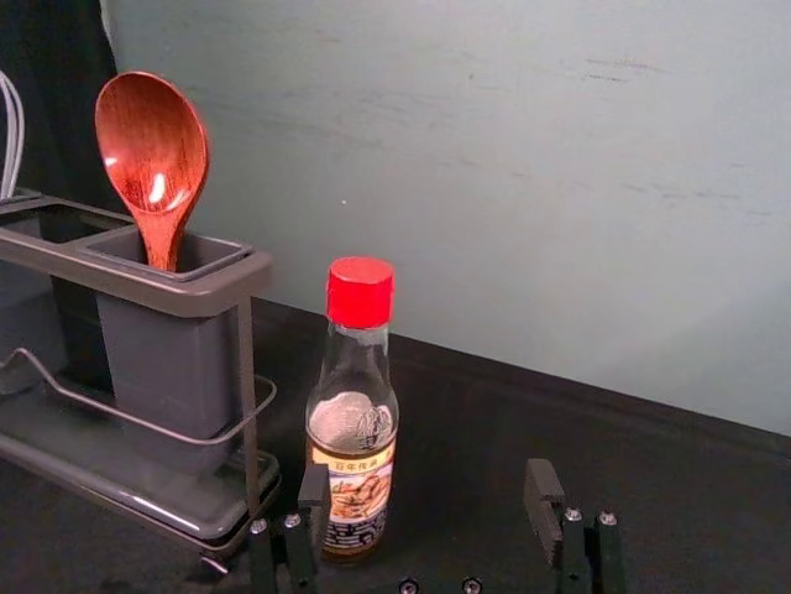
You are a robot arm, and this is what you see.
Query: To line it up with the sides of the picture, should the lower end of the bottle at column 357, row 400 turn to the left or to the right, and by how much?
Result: Turn it 1 deg left.
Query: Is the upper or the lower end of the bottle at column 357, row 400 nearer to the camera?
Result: Upper.
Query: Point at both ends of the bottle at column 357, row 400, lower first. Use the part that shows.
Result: column 359, row 562 and column 354, row 256
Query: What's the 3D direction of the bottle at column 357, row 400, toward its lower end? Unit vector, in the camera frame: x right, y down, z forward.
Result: (-0.01, 0.94, 0.35)
